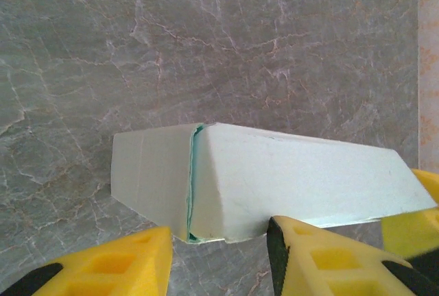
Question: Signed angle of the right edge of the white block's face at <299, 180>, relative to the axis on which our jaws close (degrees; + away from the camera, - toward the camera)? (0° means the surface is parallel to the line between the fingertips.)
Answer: 31

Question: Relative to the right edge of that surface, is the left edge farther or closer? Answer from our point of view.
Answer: Closer.

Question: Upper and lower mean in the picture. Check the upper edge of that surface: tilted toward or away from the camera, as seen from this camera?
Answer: Away from the camera.

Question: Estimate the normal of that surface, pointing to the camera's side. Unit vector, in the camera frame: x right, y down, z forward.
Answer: (0.50, -0.37, -0.78)

